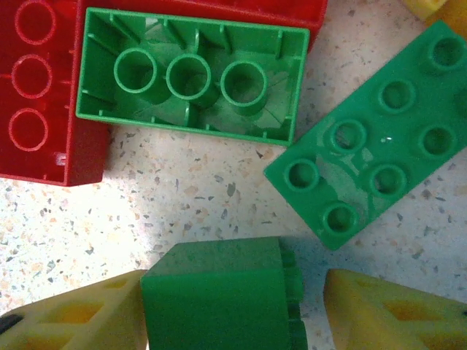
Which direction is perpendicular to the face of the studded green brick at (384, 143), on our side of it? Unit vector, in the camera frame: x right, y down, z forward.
(-0.11, 0.05, -0.99)
